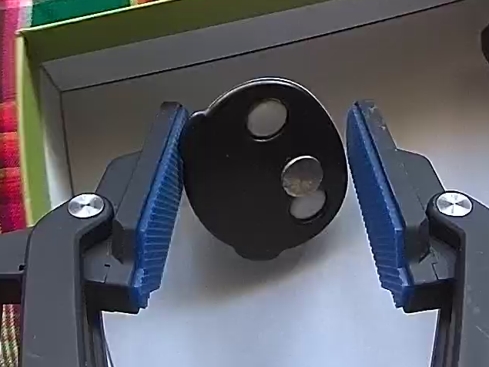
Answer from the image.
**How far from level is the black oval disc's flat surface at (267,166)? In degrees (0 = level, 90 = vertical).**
34 deg

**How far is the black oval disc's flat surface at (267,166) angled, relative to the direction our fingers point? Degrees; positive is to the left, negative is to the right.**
-11

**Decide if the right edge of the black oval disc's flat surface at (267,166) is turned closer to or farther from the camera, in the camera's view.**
farther

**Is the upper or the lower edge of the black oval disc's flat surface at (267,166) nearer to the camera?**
upper

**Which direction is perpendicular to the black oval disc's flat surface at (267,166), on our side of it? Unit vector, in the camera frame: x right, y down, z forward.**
(0.15, 0.34, -0.93)

